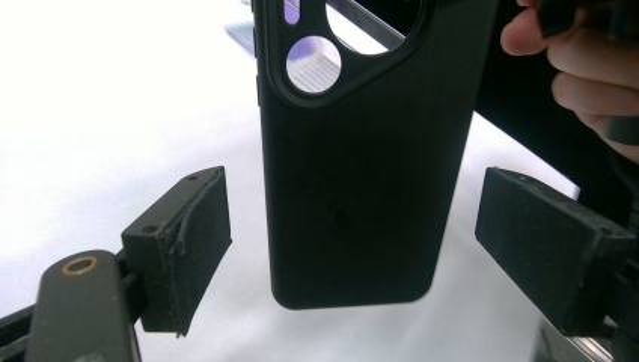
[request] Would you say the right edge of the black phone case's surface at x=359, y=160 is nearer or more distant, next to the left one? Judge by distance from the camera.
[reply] More distant
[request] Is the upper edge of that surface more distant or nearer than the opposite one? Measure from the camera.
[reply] Nearer
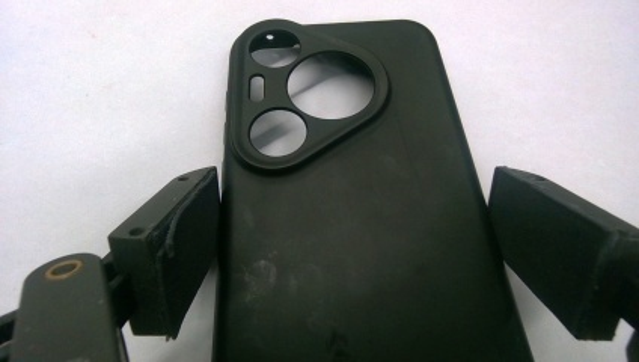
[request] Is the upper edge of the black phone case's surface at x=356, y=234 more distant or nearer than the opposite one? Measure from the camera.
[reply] More distant
